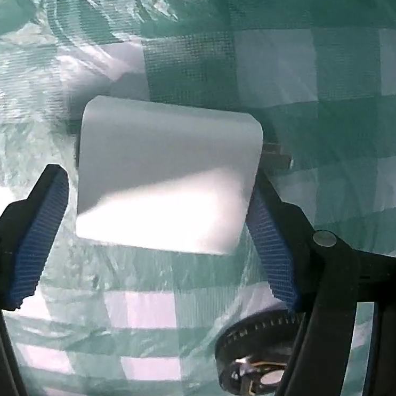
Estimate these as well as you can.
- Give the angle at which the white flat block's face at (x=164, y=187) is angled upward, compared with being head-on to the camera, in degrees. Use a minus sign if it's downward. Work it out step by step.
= Normal (right, down, forward): (0.06, 0.42, -0.91)
Result: -23
